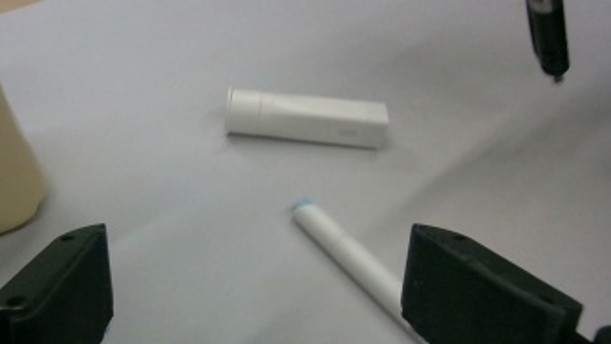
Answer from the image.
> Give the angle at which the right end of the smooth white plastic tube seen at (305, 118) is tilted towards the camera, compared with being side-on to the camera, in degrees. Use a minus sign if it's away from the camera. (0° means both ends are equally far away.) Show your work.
Ends: right (387, 130); left (227, 107)
Axis, left to right (right, down, forward): (0.98, 0.16, 0.15)
Result: -8
